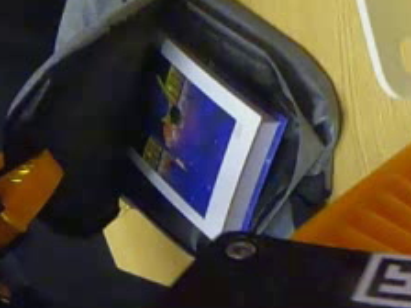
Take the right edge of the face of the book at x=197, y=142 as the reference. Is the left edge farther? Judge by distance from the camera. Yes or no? yes
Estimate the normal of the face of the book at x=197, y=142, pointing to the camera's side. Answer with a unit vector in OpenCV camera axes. x=-0.76, y=0.05, z=-0.64
